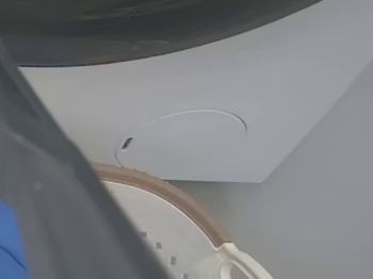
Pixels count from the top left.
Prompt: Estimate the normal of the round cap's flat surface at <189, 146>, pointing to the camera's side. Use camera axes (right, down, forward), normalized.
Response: (0.30, 0.81, -0.50)

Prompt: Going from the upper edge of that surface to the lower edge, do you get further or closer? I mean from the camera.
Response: further

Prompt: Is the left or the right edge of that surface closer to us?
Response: the left edge

